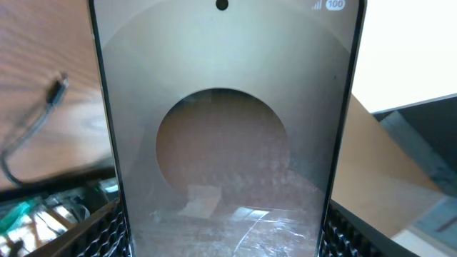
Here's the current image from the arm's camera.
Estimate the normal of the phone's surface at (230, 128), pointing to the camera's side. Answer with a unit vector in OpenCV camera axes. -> [-0.03, 0.33, -0.94]
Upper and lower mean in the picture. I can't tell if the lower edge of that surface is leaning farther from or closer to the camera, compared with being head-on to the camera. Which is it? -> Farther
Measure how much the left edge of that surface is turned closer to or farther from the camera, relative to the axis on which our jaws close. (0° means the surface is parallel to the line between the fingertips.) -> 1 degree farther
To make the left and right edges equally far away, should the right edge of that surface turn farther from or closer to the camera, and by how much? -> Turn it 1 degree farther from the camera
